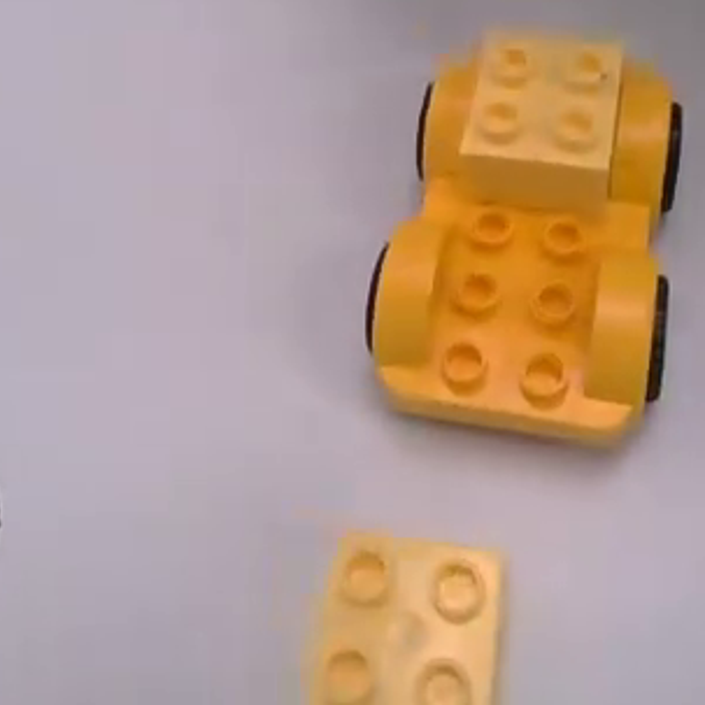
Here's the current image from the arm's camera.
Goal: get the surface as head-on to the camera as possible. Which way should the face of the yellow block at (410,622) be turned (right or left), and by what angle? Turn it 5° right
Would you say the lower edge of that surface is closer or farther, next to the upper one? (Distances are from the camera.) Closer
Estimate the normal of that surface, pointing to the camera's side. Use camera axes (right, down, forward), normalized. (-0.14, -0.48, -0.86)
